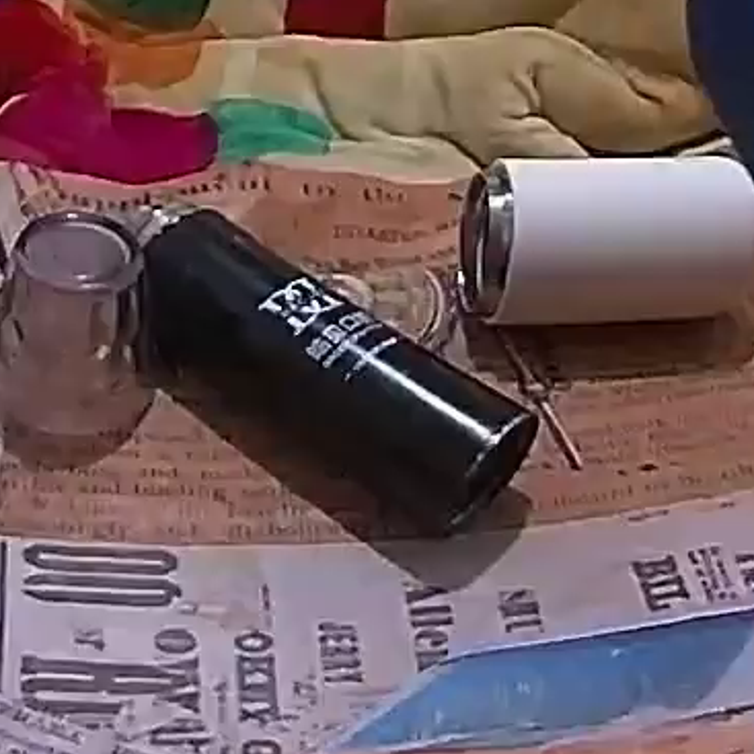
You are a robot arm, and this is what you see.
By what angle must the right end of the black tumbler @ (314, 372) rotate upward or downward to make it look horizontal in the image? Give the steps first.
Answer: Ends: right (497, 499); left (136, 233)
Result: Turn it 36 degrees upward
